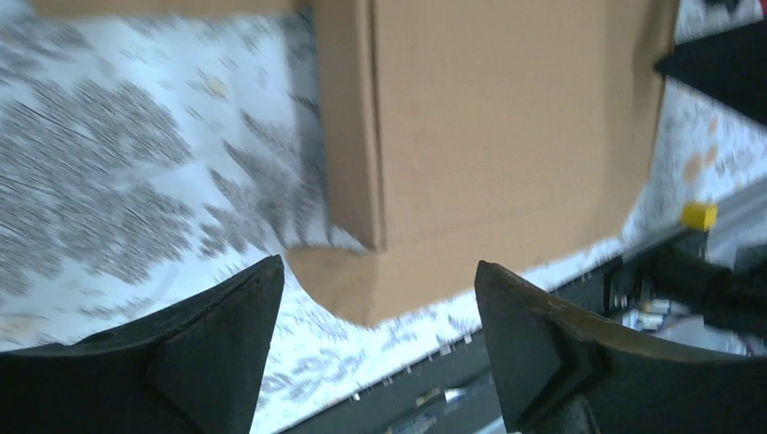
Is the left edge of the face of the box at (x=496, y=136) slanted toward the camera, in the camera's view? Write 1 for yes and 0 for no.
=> 1
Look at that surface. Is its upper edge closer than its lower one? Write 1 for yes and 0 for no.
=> 1
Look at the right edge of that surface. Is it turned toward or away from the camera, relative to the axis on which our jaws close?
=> away from the camera
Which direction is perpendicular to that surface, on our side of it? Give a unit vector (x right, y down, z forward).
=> [0.49, 0.28, -0.83]
